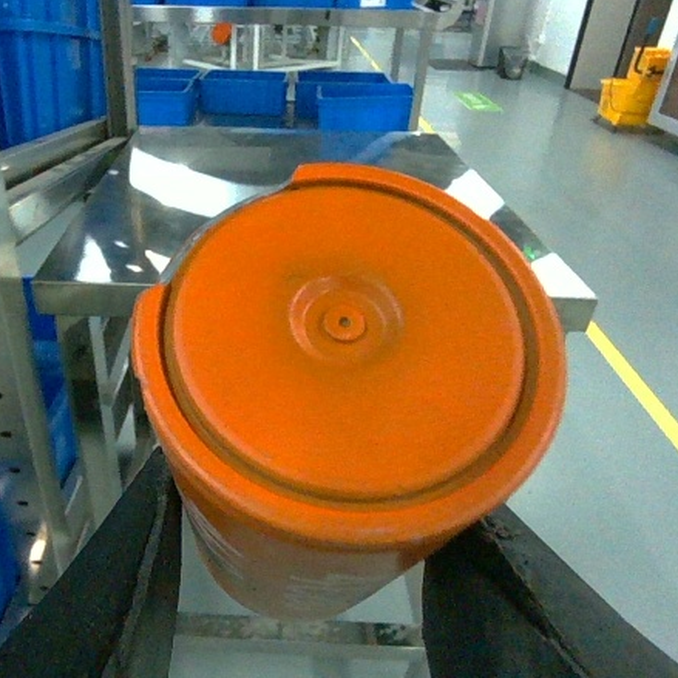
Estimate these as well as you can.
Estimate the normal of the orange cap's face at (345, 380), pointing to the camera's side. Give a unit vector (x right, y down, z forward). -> x=0.20, y=-0.32, z=-0.93
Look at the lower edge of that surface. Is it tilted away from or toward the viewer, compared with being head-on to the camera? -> Toward
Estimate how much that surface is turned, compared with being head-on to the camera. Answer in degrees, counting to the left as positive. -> -13
